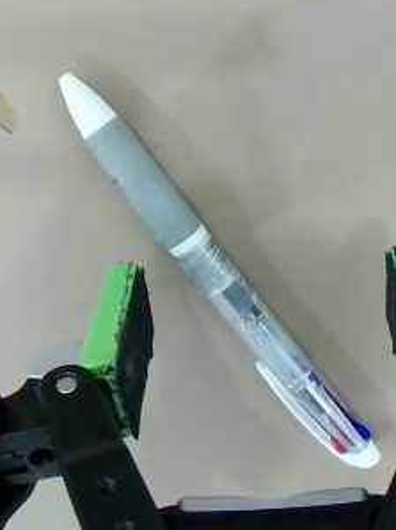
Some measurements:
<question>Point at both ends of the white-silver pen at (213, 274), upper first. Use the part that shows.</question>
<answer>(66, 73) and (370, 467)</answer>
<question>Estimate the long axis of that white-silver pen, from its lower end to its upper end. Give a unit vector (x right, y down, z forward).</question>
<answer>x=-0.58, y=-0.76, z=-0.28</answer>
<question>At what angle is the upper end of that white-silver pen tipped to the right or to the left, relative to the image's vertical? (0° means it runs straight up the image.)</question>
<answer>Left by 38 degrees.</answer>
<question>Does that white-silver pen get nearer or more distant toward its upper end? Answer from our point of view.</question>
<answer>Nearer.</answer>
